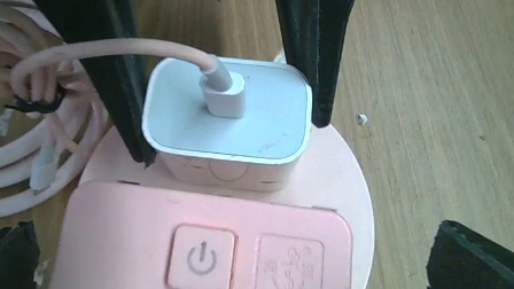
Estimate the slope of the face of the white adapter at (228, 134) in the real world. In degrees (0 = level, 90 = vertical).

2 deg.

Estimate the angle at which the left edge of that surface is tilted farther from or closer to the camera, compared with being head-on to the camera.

0 deg.

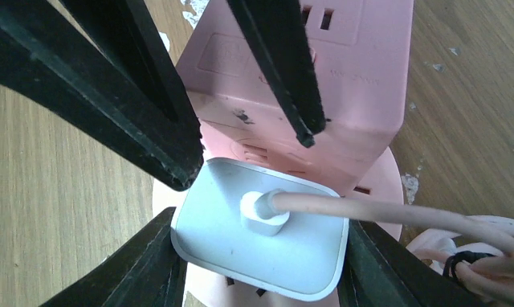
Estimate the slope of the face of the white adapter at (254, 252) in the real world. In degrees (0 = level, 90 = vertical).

9 deg.

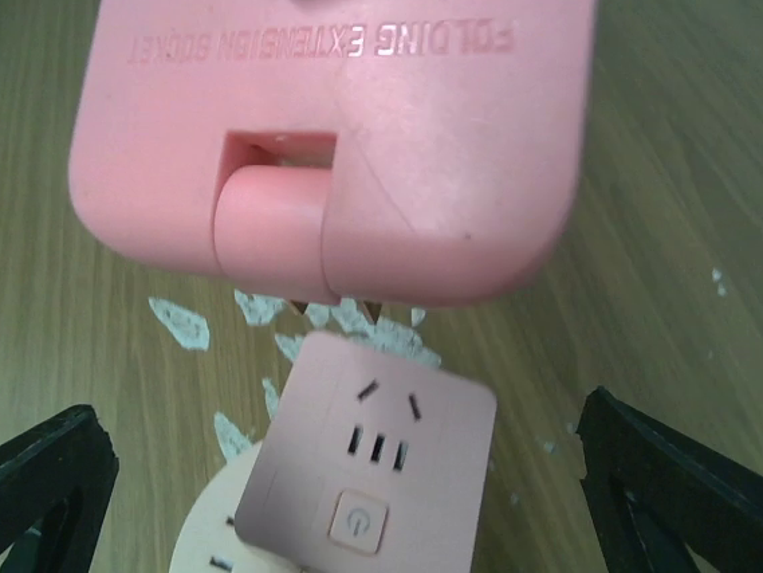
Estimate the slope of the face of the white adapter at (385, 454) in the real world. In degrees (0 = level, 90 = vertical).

1 deg.

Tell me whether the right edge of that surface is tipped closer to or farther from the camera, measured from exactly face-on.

Farther.

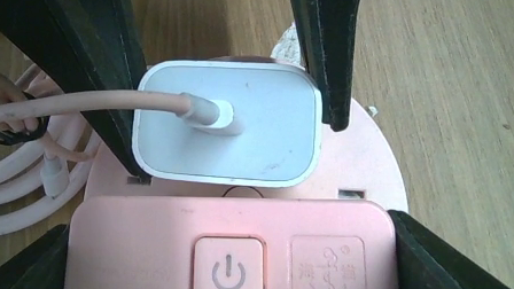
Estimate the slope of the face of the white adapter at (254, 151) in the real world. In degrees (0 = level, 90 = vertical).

7 deg.

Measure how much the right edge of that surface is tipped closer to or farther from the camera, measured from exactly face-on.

5 deg closer.

